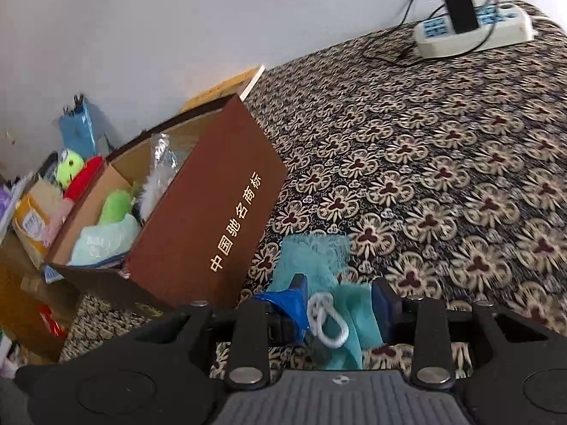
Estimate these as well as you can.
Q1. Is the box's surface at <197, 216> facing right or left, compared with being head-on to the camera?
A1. Right.

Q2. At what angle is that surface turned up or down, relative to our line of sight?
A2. Up by 5°.

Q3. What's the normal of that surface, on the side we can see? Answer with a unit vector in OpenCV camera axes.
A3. [0.81, -0.08, -0.59]

